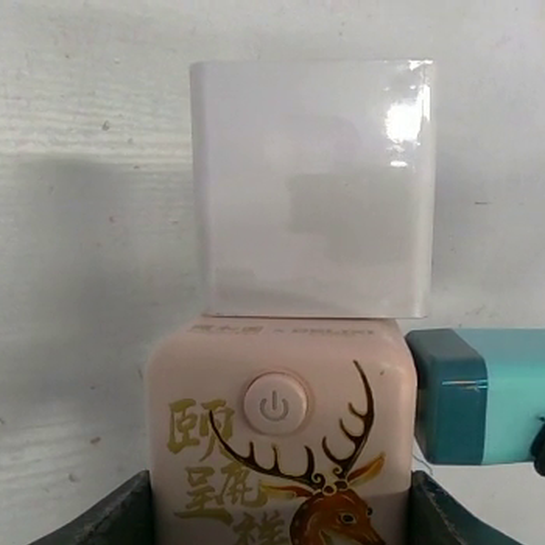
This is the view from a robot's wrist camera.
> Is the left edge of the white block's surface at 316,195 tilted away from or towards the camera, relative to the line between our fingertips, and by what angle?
Towards the camera by 1 degree
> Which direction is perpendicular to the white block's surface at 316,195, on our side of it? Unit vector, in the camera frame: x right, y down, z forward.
[-0.04, 0.06, -1.00]
